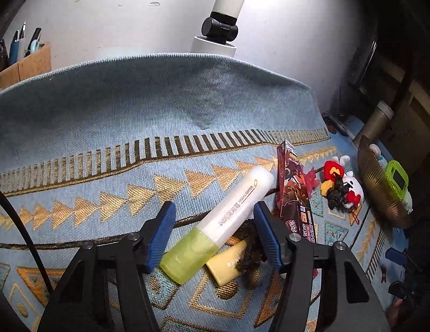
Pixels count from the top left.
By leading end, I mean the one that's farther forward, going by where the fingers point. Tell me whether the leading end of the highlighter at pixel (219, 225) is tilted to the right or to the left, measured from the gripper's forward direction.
to the right
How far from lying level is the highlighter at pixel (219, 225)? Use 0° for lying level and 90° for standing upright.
10 deg
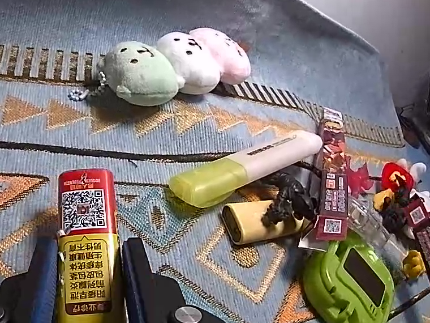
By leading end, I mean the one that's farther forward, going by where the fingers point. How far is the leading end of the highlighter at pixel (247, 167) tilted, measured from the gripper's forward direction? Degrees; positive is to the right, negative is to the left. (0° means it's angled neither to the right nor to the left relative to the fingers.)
71
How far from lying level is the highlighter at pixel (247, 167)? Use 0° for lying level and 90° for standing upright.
12 deg
